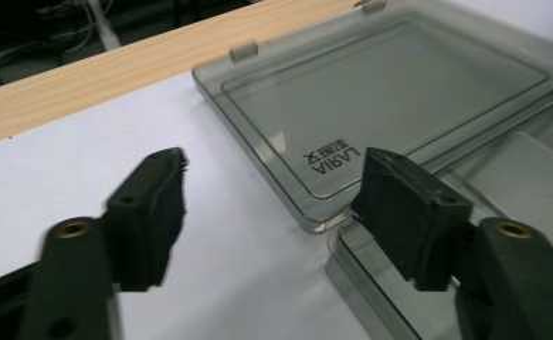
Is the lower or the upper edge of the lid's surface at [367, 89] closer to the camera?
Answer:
The lower edge
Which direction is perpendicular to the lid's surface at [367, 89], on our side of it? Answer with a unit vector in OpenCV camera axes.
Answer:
(0.02, -0.60, -0.80)
